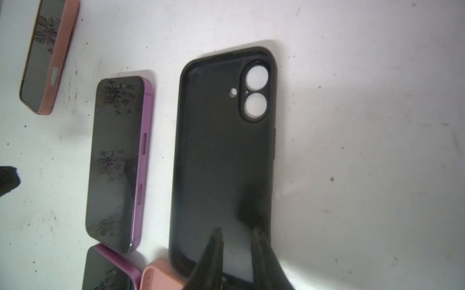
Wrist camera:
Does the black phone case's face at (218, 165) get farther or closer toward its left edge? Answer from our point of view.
farther

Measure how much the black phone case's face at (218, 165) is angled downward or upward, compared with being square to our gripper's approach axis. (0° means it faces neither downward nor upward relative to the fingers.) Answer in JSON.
{"direction": "up", "degrees": 30}

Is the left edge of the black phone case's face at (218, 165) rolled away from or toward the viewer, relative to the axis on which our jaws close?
away

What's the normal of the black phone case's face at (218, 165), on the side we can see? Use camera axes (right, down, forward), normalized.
(-0.36, -0.05, -0.93)

